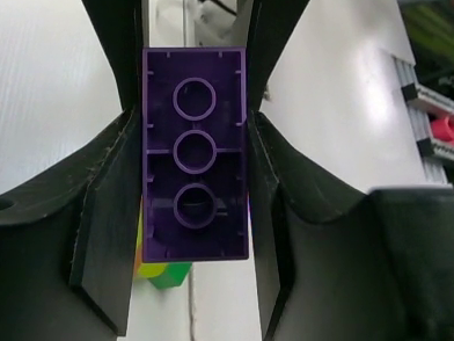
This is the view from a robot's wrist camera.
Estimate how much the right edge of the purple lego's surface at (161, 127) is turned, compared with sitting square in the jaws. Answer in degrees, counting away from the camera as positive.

2

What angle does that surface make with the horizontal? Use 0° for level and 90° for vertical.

45 deg

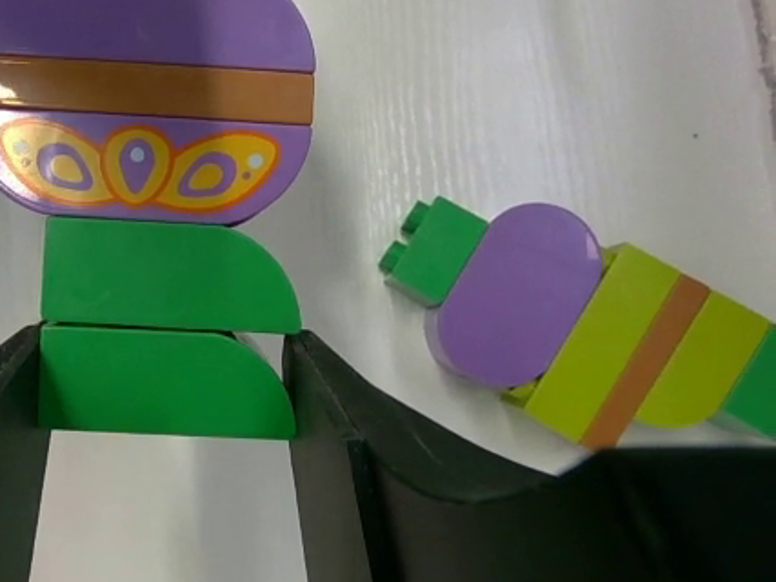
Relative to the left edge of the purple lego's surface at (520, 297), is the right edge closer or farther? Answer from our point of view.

farther

